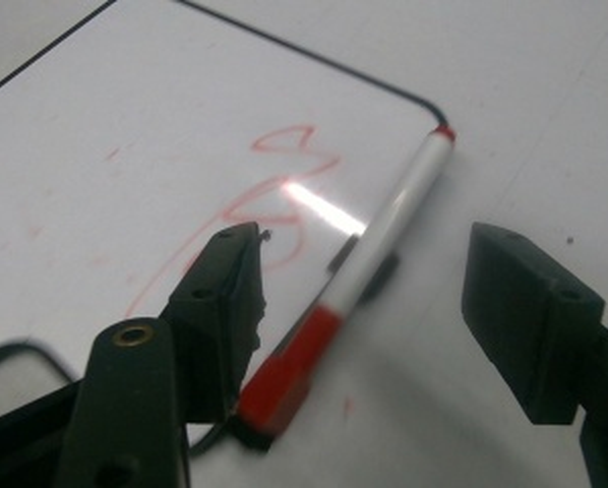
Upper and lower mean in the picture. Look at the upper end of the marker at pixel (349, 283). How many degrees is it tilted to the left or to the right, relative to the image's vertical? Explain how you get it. Ends: upper (451, 129); lower (243, 442)
Result: to the right by 34°
